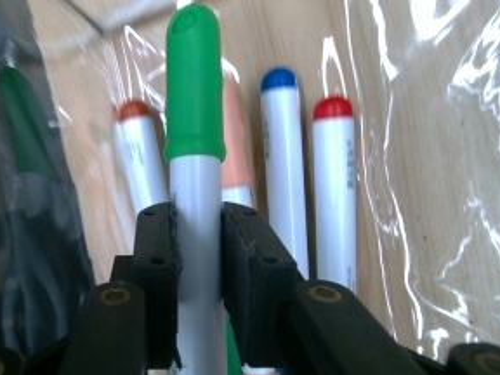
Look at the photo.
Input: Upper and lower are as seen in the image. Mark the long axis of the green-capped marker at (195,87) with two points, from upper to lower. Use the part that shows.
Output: (190,4) and (199,161)
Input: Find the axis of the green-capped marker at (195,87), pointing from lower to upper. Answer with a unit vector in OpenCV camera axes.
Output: [-0.07, -0.99, 0.10]
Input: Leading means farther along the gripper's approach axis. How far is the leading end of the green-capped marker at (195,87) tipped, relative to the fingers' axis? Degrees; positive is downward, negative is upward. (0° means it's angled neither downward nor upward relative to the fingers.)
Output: -69
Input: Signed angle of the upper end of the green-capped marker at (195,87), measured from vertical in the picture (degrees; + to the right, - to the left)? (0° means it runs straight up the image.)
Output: -3
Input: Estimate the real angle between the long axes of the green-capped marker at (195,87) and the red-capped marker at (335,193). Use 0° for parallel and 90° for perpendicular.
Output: 5°.
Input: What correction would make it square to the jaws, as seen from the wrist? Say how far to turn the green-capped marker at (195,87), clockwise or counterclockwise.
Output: Turn it clockwise by 4°.
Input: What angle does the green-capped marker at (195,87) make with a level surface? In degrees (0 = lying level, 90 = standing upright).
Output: 7°.
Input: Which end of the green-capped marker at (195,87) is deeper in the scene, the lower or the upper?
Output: The upper end.
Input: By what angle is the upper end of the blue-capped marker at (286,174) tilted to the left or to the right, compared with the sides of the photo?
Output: To the left by 6°.
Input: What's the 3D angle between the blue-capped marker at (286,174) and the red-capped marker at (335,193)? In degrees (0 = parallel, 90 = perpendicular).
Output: 5°.
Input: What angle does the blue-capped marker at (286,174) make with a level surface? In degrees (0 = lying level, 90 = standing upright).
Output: 4°.
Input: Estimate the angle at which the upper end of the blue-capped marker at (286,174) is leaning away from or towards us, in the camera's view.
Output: Away from us by 4°.
